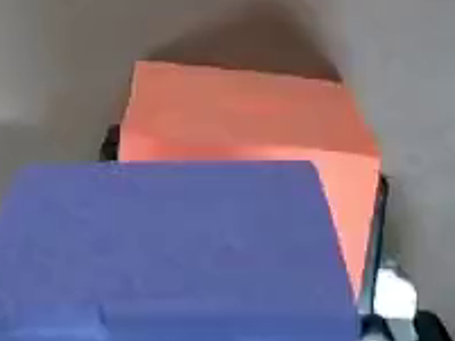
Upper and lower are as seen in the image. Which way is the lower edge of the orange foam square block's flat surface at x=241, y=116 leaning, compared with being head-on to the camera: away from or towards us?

towards

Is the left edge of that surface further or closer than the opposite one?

closer

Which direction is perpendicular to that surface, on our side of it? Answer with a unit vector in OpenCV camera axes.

(0.09, -0.94, -0.33)

